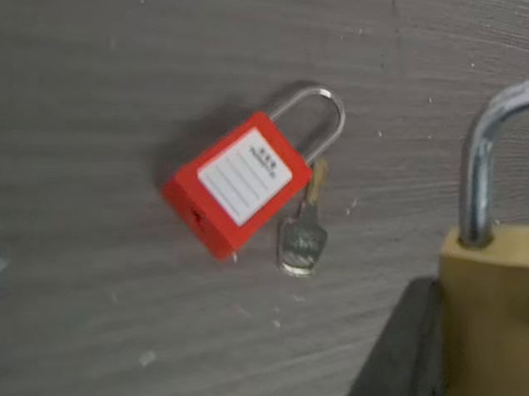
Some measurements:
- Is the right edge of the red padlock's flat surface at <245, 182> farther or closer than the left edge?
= Farther
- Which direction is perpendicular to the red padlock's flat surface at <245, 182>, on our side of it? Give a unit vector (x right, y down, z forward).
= x=0.33, y=-0.26, z=-0.91
